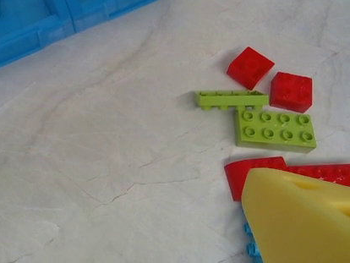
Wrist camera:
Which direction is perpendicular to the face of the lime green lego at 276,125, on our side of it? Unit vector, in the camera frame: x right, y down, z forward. [0.11, -0.33, -0.94]
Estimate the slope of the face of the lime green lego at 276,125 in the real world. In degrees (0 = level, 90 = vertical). 0 deg.
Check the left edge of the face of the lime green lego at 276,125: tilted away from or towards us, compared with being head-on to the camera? Towards.
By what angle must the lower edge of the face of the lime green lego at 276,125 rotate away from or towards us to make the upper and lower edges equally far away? Turn it away from us by 23 deg.
